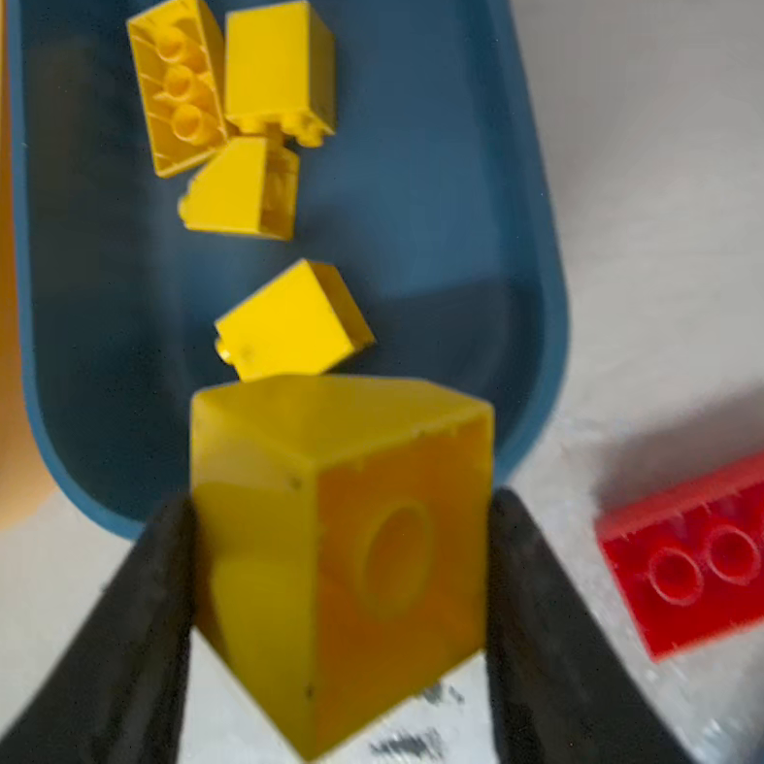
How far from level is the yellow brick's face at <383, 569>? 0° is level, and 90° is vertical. 52 deg.
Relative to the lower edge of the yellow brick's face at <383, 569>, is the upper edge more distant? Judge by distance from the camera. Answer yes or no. No.
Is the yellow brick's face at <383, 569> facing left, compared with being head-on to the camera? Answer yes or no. No.
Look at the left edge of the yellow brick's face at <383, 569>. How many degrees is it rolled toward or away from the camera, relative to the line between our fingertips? 34 deg toward the camera.
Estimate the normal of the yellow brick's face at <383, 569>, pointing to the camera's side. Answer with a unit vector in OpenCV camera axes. (0.62, 0.23, -0.75)
